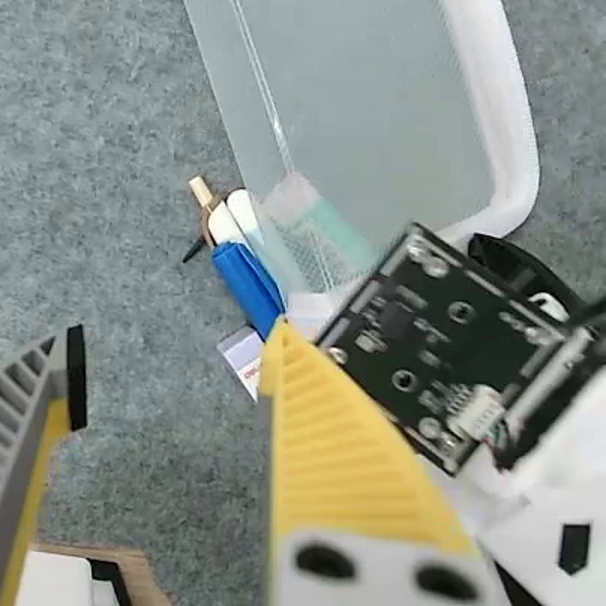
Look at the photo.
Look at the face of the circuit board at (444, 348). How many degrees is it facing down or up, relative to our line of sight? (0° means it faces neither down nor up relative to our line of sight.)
down by 8°

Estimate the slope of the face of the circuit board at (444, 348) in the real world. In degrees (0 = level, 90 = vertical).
25°

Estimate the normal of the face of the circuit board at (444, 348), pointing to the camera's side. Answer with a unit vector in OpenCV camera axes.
(-0.09, 0.08, -0.99)

